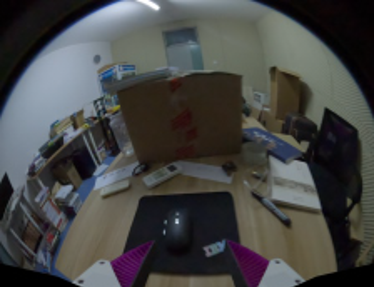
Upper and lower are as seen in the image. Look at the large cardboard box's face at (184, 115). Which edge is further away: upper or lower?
The lower edge
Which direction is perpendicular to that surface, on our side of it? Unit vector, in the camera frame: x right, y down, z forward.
[0.02, 0.43, -0.90]
